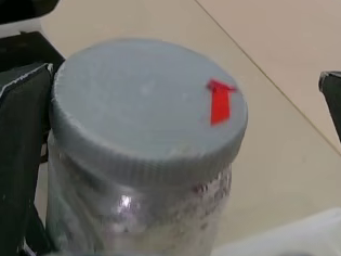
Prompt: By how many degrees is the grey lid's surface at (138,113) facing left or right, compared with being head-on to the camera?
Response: 4 degrees right

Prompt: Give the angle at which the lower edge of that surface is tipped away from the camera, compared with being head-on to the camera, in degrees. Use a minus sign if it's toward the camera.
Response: -45

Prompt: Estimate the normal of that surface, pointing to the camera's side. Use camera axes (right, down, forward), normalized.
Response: (0.10, -0.69, -0.72)

